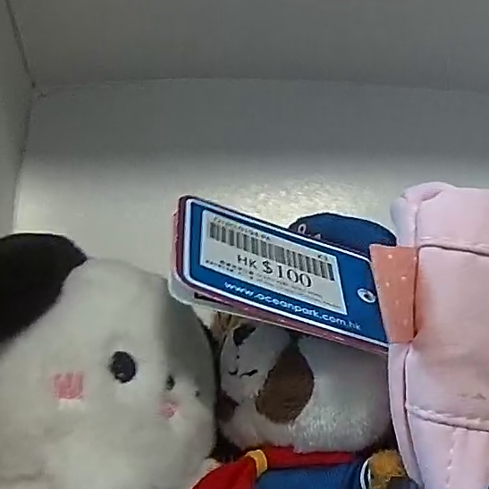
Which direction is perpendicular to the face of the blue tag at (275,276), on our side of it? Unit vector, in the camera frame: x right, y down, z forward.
(0.38, -0.66, -0.65)
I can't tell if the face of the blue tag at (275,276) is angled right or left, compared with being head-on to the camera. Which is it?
Right.
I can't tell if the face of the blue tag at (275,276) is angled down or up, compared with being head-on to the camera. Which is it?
Up.
